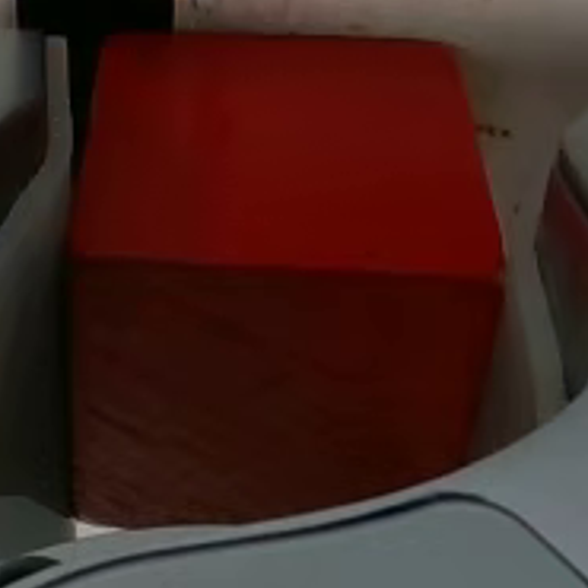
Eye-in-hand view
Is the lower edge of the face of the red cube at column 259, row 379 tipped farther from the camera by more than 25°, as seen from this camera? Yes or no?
yes
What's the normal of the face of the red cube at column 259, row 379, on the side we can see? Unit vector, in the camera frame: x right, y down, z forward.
(0.00, 0.58, -0.81)
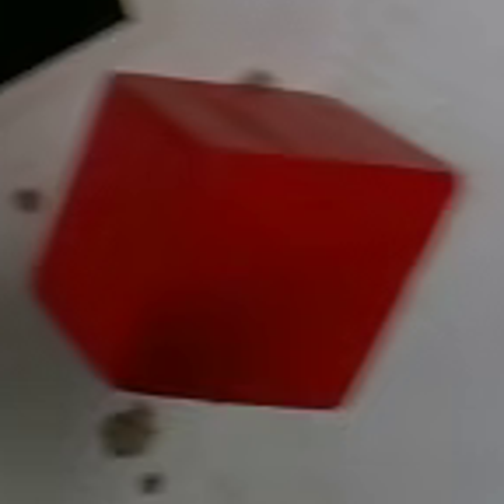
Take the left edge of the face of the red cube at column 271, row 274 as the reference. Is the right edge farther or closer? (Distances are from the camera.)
farther
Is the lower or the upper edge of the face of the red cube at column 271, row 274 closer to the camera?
upper
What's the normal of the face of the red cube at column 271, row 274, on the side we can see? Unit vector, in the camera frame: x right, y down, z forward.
(0.40, 0.40, -0.83)
